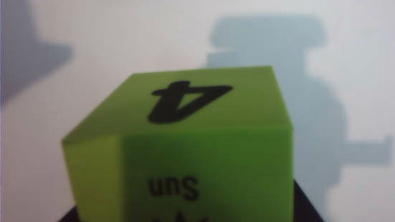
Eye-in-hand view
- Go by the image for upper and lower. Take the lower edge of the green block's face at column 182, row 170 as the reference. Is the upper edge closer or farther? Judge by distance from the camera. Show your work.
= Normal (right, down, forward): x=-0.04, y=0.40, z=-0.92
Result: Closer.
